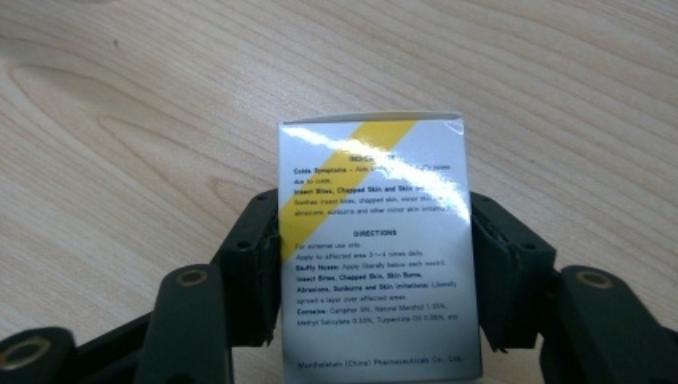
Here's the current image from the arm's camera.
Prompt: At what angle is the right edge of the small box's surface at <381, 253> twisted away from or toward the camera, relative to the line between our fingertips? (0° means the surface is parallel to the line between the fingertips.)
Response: toward the camera by 1°

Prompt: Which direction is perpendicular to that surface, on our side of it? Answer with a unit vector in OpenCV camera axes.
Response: [-0.01, -0.12, -0.99]

